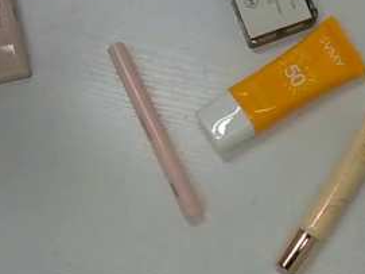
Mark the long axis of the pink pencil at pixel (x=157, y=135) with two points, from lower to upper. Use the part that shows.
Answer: (x=197, y=220) and (x=114, y=43)
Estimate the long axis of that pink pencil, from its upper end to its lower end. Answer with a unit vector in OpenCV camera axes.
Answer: (0.41, 0.86, -0.30)
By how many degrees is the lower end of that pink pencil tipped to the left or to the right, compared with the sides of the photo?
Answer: 25 degrees right.
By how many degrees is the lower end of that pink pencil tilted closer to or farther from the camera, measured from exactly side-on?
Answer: 19 degrees closer.
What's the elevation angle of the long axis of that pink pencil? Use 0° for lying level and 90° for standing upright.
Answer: 0 degrees.
